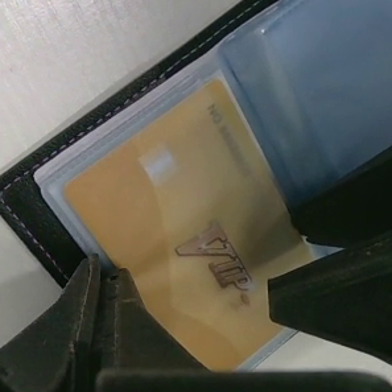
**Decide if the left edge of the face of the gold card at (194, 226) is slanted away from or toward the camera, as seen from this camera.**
toward the camera

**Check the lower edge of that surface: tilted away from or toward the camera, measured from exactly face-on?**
away from the camera

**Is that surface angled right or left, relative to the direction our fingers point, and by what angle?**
right by 20°

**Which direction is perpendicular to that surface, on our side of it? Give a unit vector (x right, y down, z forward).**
(0.39, 0.19, -0.90)

